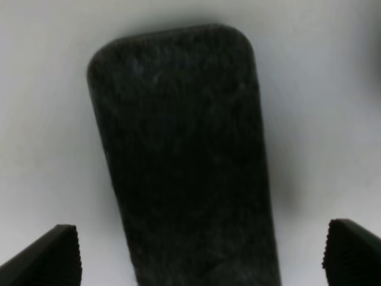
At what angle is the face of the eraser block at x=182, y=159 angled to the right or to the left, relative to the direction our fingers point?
2 deg right

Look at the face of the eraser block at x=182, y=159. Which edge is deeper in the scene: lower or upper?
lower

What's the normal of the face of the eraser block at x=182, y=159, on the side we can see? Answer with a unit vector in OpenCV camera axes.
[0.04, 0.27, -0.96]

